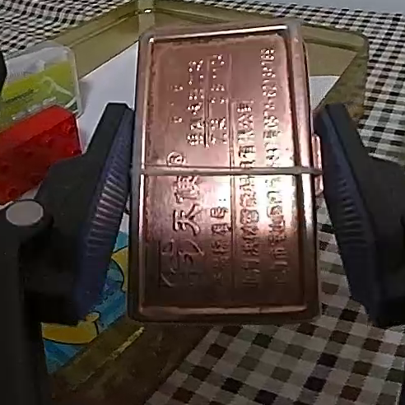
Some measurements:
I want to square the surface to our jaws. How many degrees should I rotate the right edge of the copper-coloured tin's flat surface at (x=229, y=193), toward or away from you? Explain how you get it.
Normal (right, down, forward): (-0.11, -0.22, -0.97)
Line between the fingertips: (1.00, 0.01, -0.03)
Result: turn it 5 degrees away from me
